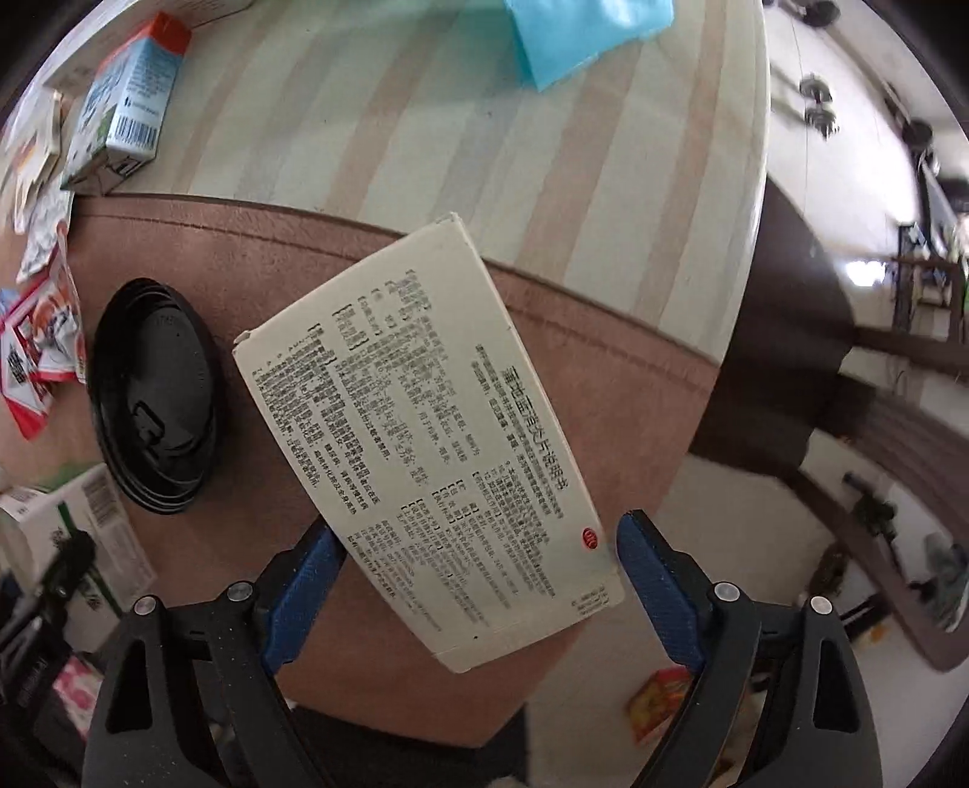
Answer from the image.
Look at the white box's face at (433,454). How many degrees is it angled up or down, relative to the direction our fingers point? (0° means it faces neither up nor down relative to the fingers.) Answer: 0 deg
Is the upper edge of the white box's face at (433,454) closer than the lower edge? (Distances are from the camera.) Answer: yes
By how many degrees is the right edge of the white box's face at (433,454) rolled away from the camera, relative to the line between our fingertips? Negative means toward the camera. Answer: 6
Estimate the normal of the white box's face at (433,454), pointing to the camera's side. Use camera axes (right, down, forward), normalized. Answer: (0.12, 0.21, -0.97)
